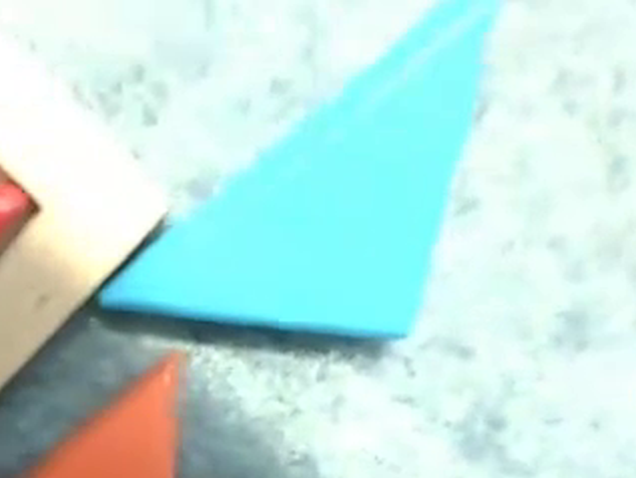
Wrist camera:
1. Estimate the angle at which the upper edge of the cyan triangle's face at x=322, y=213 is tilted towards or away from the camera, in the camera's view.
7° towards the camera
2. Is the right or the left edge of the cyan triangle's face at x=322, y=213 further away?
the right edge
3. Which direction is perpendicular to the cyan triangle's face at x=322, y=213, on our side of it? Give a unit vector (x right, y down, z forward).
x=0.21, y=0.15, z=-0.97
